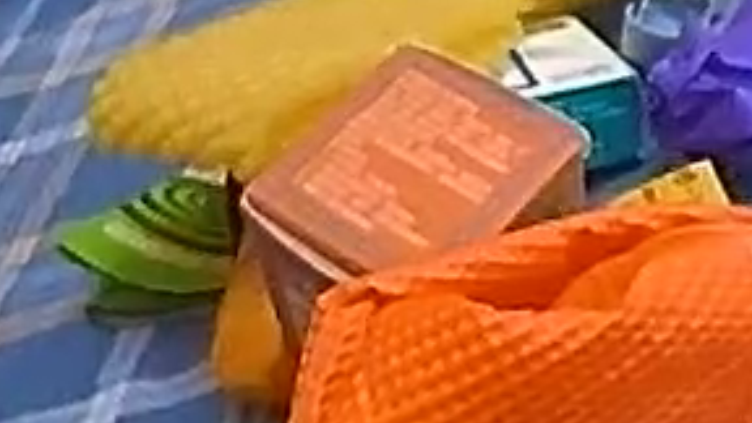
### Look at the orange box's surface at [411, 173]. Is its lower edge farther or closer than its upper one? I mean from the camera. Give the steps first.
Normal (right, down, forward): x=-0.14, y=-0.67, z=-0.73
Result: closer

